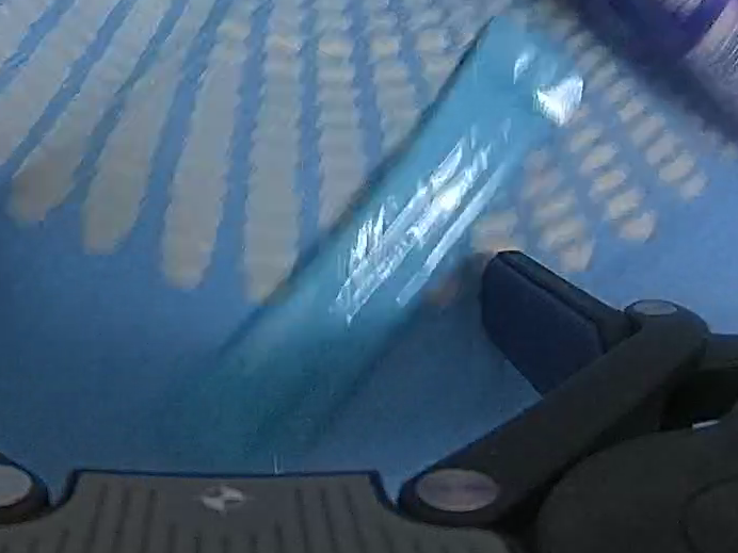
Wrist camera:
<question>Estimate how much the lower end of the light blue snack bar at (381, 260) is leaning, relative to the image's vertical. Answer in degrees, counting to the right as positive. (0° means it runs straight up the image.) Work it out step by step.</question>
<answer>Ends: lower (200, 476); upper (547, 31)
Result: -38</answer>
